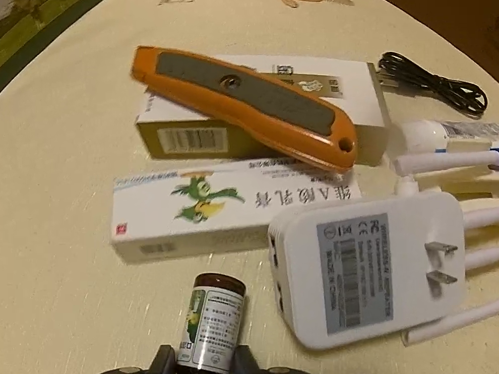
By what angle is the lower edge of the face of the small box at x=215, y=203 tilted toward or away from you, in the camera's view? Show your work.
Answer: Normal (right, down, forward): x=0.00, y=-0.56, z=-0.83
Result: toward me by 32 deg
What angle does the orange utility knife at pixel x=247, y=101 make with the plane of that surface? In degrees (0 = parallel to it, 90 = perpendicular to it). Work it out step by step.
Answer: Ends: left x=133, y=59; right x=358, y=154
Axis, right to left (right, down, forward): x=-0.83, y=-0.46, z=0.32
Other normal: x=0.00, y=-0.56, z=-0.83
Result: 0 deg
